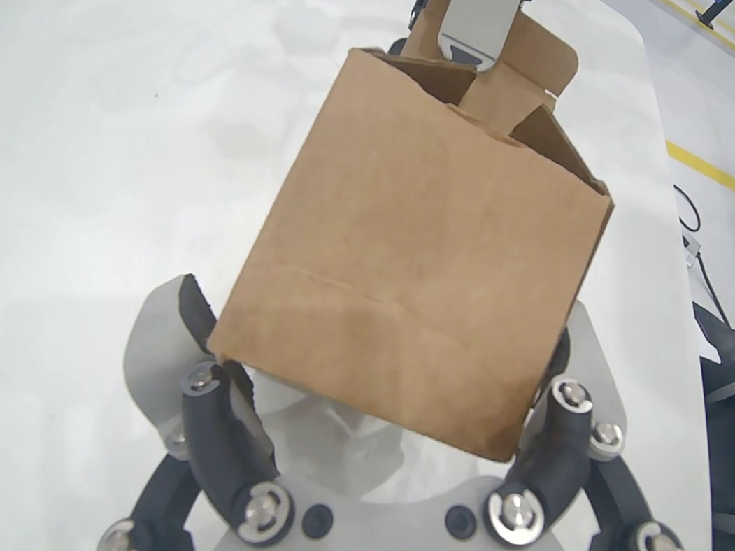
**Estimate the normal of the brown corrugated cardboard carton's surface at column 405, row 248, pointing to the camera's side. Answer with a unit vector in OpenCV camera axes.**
[0.00, -0.02, -1.00]

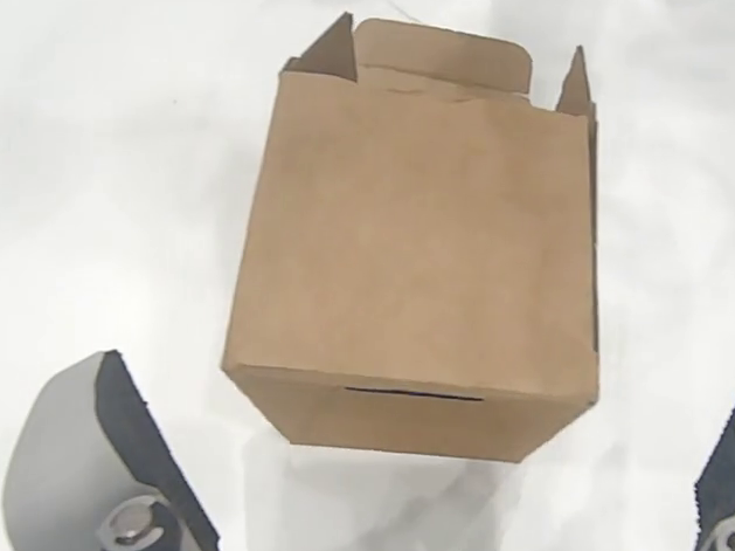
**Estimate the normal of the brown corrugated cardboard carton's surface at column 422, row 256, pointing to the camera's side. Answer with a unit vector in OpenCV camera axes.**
[-0.05, -0.46, -0.89]

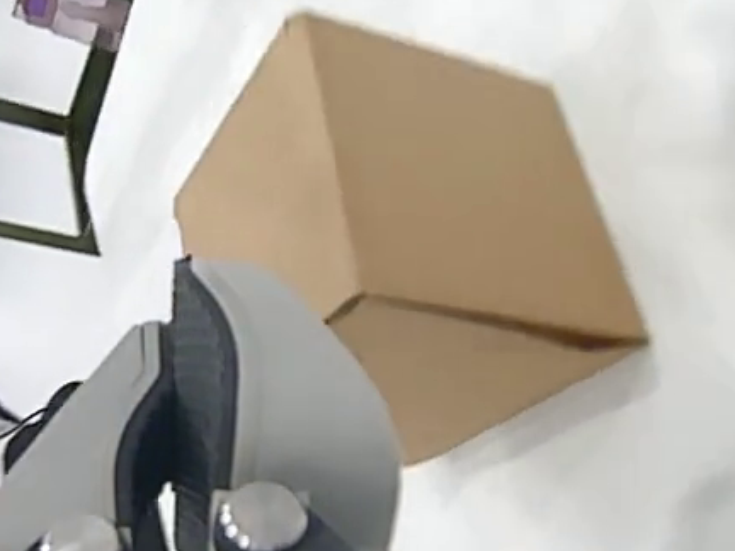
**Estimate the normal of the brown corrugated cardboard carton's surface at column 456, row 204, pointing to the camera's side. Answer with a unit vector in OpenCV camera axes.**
[0.50, -0.50, -0.71]

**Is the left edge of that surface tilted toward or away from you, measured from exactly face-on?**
toward me

